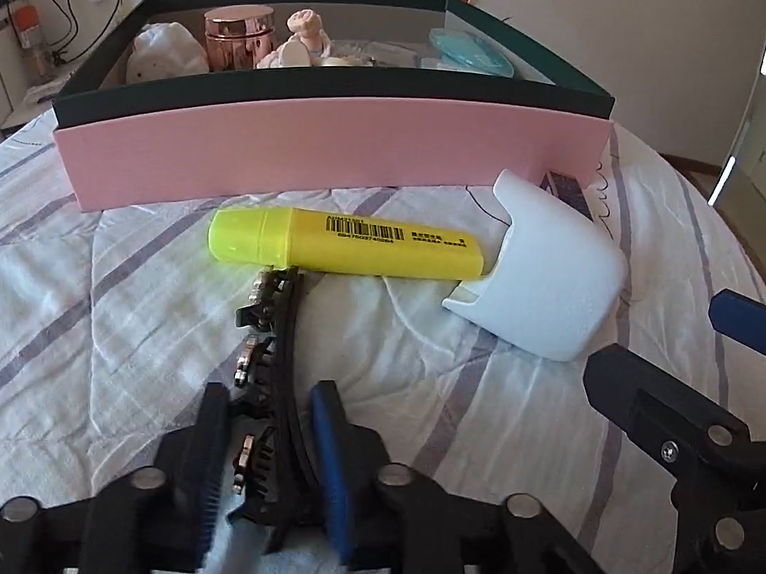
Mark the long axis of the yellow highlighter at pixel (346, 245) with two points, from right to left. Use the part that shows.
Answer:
(483, 261) and (208, 233)
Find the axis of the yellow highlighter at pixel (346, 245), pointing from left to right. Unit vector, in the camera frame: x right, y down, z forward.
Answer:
x=0.97, y=0.09, z=0.21
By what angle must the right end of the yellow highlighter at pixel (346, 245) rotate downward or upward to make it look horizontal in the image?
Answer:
Turn it upward by 6 degrees.
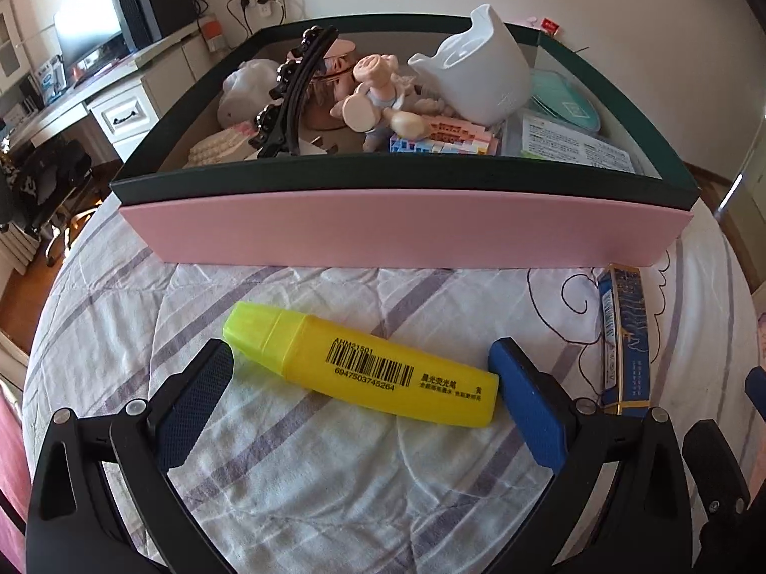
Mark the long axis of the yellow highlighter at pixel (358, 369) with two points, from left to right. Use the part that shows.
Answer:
(226, 316) and (495, 406)
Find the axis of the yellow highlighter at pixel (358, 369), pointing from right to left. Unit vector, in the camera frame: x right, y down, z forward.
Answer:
x=-0.95, y=-0.29, z=0.10
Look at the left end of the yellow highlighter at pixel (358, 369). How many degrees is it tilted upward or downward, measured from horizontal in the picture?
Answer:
Upward by 18 degrees.
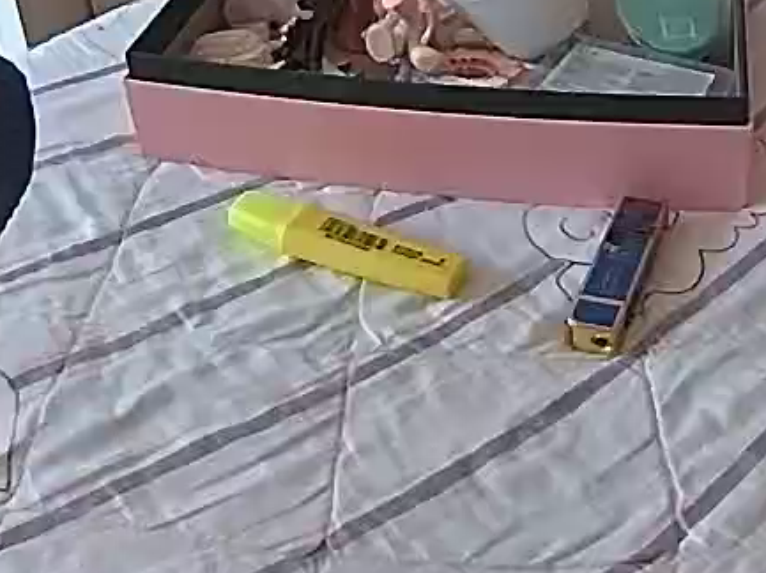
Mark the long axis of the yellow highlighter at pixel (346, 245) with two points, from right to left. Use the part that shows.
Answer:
(463, 281) and (230, 205)
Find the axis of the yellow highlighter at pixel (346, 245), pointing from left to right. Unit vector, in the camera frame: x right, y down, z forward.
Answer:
x=0.91, y=0.30, z=-0.30
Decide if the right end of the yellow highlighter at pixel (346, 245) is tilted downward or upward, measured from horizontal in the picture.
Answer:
Downward.
